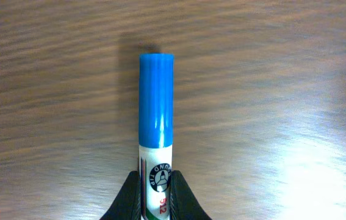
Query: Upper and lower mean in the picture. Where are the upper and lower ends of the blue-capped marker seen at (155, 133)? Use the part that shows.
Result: (155, 53) and (155, 219)
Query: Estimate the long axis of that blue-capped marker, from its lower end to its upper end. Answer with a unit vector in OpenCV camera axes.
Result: [0.01, -1.00, -0.07]
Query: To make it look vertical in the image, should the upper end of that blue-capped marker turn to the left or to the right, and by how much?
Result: 0°
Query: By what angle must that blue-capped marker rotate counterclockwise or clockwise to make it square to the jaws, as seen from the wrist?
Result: 0°
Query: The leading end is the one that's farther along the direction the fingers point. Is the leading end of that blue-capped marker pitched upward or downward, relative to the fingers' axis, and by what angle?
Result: 68° upward
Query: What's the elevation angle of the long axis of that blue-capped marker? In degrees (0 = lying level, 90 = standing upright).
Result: 6°
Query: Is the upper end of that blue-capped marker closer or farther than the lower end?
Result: Closer
